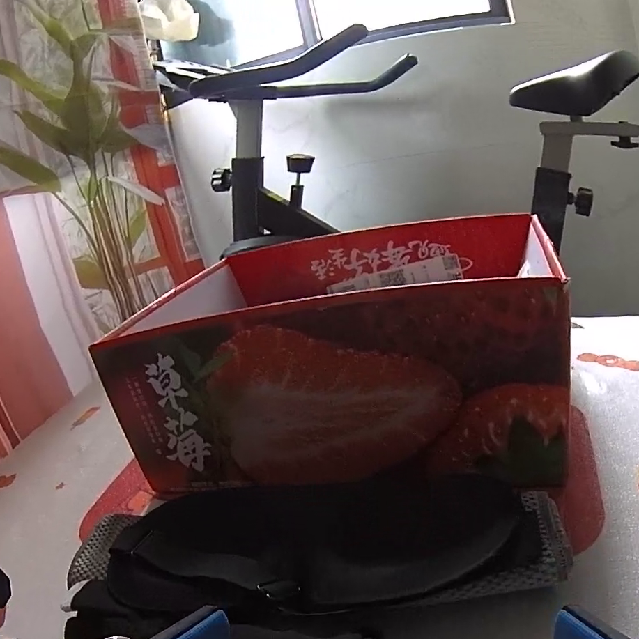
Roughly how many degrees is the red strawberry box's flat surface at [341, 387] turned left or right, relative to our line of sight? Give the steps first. Normal (right, down, forward): x=-0.31, y=0.35, z=-0.89
Result: Left by 18°
